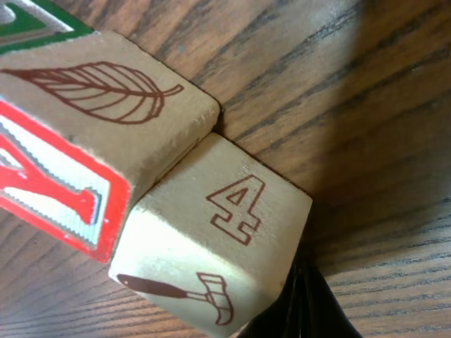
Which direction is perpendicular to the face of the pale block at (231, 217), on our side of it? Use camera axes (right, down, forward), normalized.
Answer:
(0.32, -0.63, -0.71)
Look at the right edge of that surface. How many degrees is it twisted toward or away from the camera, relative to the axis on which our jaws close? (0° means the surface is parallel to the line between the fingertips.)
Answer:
28 deg away from the camera.
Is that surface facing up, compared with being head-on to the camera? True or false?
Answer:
True.
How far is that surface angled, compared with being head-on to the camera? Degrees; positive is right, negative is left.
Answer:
22
